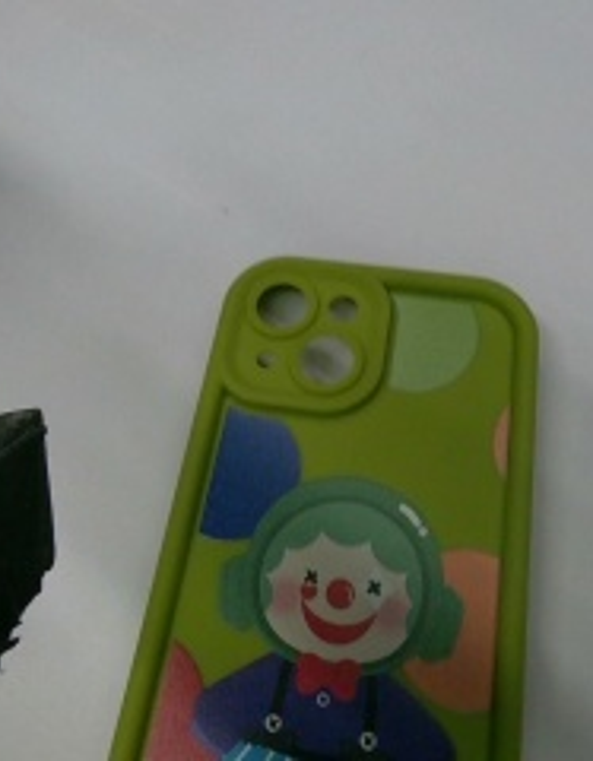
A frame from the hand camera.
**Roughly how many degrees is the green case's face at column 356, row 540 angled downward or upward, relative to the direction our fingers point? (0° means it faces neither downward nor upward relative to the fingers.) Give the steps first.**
Normal (right, down, forward): [-0.09, -0.41, -0.91]
Fingers: [0.02, -0.31, 0.95]
Result: Upward by 42 degrees.

